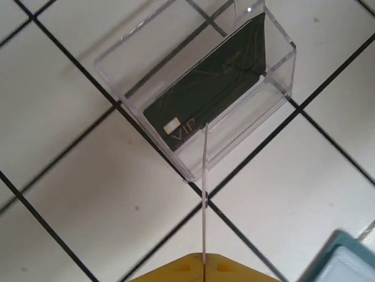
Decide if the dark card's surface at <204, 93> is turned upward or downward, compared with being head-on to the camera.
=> down
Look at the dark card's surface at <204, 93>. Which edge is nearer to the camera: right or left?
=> left
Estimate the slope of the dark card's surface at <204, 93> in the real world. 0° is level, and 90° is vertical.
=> 63 degrees
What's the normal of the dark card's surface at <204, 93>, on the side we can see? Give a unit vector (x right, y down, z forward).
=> [0.58, 0.55, -0.59]
